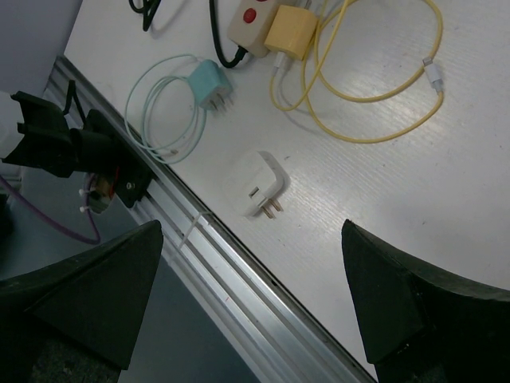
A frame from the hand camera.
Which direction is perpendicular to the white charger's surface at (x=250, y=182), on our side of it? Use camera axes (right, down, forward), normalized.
(-0.55, -0.04, -0.83)
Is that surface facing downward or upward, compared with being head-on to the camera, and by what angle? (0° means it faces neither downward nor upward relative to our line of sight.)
5° upward
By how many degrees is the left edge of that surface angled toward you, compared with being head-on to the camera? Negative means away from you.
-34
